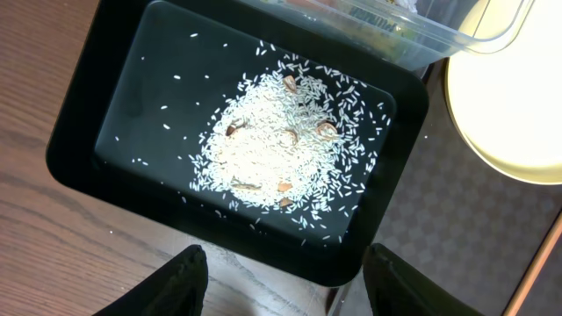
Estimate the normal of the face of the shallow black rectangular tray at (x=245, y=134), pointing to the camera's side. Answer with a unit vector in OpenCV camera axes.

x=0.00, y=0.06, z=-1.00

